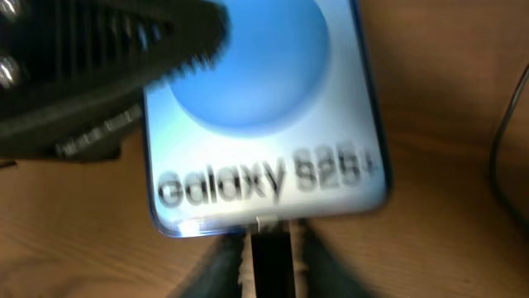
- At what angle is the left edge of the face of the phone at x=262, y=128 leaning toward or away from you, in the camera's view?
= Away by 8°
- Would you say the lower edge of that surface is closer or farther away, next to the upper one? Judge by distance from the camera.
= Closer
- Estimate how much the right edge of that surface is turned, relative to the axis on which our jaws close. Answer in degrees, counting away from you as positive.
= -8
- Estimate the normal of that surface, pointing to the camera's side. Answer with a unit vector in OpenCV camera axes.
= (-0.13, -0.07, -0.99)
